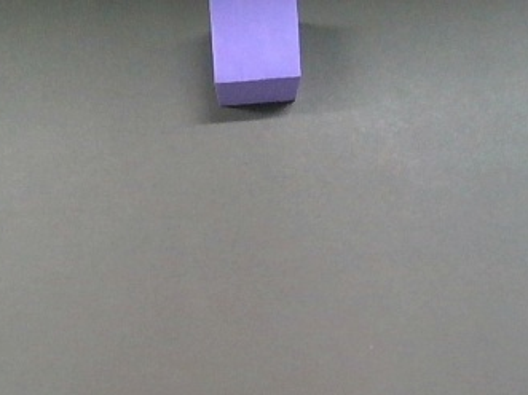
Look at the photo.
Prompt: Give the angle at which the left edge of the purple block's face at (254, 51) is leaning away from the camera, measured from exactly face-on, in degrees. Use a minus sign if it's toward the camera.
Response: -1

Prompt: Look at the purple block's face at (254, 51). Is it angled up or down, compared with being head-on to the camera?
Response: up

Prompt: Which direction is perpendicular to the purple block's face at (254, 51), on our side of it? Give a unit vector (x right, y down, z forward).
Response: [0.03, -0.10, -0.99]

